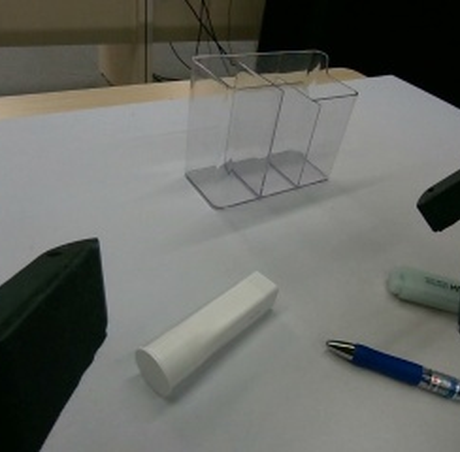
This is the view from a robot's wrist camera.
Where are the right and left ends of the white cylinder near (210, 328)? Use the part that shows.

(272, 282) and (144, 378)

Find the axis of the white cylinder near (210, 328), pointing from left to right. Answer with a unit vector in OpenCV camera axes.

(0.67, -0.35, 0.65)

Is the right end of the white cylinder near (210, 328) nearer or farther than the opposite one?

farther

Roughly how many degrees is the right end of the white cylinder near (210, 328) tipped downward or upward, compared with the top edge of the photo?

up by 37°

